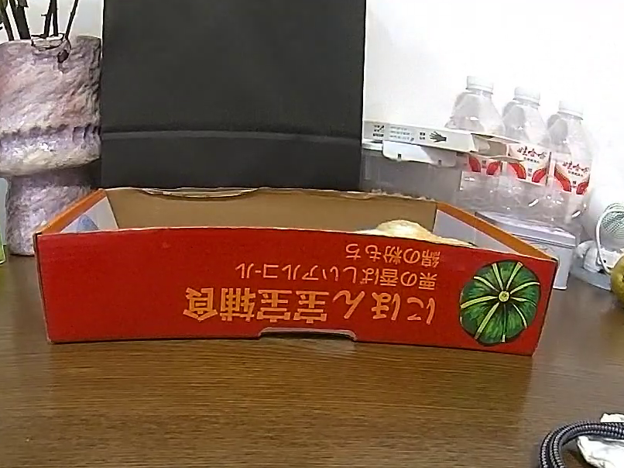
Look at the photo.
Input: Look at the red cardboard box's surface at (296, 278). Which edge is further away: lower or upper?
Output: the lower edge
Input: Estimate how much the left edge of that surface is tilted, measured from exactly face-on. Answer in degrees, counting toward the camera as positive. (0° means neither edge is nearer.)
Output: 8
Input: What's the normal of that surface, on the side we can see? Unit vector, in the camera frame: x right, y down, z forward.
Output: x=0.16, y=0.24, z=-0.96
